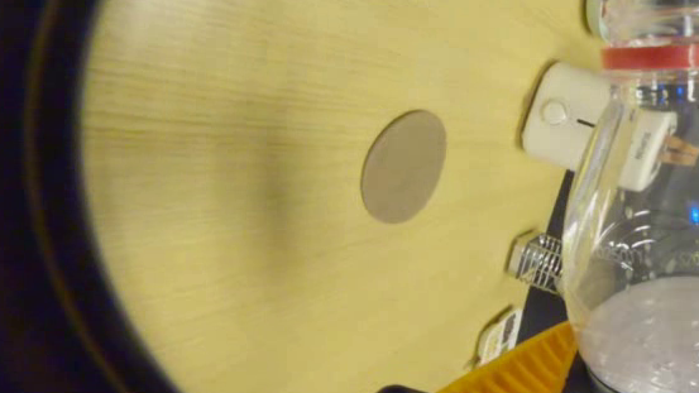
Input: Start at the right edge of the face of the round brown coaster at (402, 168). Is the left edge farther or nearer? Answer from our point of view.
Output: nearer
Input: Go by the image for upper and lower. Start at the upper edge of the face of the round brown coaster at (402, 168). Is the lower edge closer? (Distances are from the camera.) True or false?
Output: false
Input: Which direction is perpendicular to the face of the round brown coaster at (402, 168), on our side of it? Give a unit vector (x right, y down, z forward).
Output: x=0.61, y=0.35, z=-0.71
